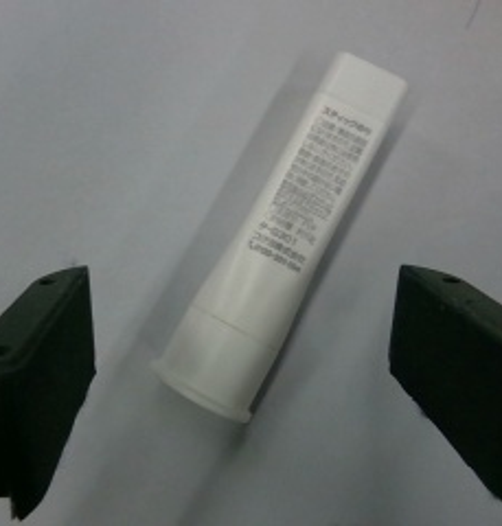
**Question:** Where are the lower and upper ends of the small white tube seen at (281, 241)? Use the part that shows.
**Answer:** (192, 400) and (377, 68)

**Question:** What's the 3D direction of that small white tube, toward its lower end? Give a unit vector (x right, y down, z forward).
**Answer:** [-0.48, 0.87, -0.12]

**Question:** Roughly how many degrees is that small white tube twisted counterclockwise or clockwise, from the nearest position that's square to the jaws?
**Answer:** 32° clockwise

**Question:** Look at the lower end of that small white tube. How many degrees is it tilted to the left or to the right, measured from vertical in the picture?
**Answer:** 29° to the left

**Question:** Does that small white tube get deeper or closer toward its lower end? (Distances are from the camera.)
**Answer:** Closer

